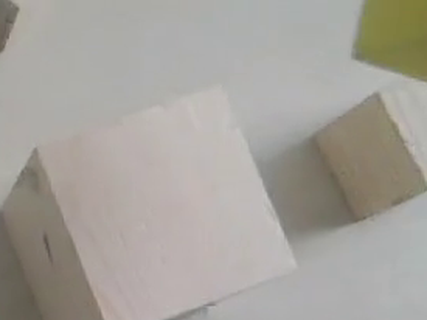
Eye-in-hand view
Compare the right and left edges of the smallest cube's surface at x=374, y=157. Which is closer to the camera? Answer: Right
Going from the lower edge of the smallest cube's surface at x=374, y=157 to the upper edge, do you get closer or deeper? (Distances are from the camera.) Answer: Closer
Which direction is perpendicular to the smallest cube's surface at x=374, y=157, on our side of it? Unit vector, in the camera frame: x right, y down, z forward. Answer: [-0.78, 0.34, -0.52]
